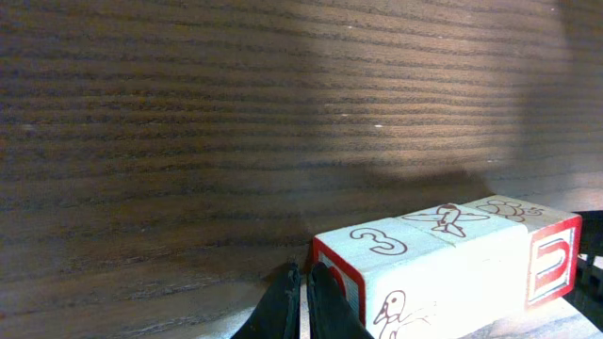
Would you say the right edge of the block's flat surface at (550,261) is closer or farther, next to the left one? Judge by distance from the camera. Farther
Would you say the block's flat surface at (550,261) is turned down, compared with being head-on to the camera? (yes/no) Yes
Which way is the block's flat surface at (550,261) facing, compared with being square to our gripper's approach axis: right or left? Right
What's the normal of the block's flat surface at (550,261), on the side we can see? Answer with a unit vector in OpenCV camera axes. [0.37, 0.17, -0.92]
